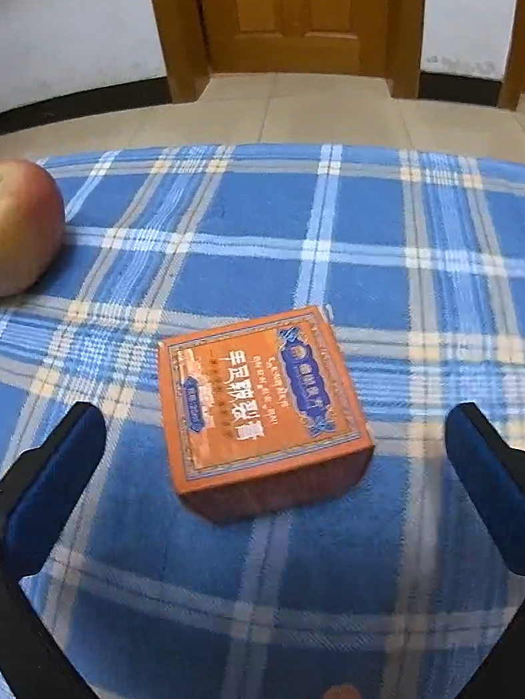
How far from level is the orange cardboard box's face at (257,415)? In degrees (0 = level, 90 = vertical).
3 degrees.

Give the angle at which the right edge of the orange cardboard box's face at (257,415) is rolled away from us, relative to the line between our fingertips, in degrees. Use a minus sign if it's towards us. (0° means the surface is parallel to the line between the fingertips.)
-2

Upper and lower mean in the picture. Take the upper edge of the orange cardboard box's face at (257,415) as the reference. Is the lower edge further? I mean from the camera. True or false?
False.

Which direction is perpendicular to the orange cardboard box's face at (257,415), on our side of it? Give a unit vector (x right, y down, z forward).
(-0.07, -0.54, -0.84)

